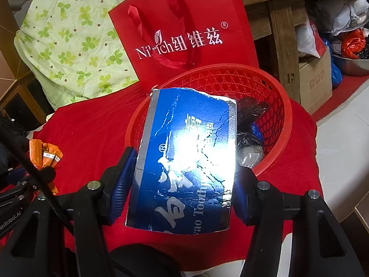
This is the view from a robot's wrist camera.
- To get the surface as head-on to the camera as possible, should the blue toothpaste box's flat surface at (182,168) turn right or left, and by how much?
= Turn it 3° right.
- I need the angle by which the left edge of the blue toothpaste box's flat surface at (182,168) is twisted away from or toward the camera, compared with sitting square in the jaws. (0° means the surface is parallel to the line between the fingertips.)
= 5° away.
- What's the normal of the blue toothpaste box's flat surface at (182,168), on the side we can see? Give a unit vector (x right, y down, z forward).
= [-0.04, -0.28, -0.96]
